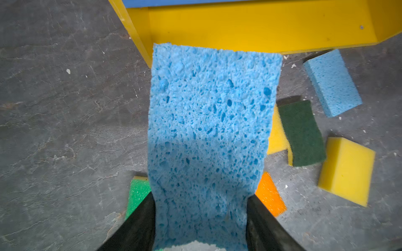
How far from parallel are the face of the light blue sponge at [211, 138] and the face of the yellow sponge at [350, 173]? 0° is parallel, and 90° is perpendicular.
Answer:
10°
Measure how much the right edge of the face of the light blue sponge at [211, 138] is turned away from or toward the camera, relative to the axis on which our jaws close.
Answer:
away by 1°
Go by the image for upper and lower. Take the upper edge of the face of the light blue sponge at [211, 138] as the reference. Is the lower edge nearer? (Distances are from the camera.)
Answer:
no
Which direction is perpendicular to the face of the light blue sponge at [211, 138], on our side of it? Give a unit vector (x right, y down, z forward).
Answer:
(0.03, 0.09, -1.00)
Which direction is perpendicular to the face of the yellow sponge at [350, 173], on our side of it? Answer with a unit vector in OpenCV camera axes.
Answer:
(0.07, -0.08, -0.99)
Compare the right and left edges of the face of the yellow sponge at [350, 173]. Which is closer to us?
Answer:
left
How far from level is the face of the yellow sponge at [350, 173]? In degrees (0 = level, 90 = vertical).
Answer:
0°
